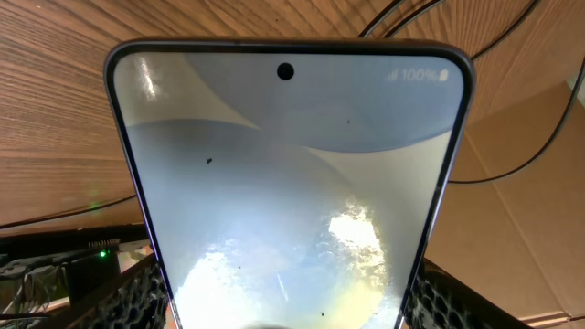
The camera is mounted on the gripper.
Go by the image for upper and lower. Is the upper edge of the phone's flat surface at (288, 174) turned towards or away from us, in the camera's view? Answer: Towards.
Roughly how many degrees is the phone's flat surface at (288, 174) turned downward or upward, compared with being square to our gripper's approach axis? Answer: 2 degrees down.
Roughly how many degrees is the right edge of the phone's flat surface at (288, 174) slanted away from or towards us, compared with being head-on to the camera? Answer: 2 degrees towards.
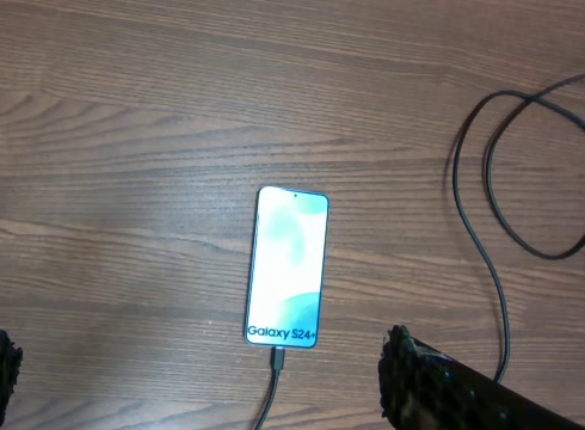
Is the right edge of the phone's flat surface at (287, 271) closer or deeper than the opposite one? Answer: Deeper.
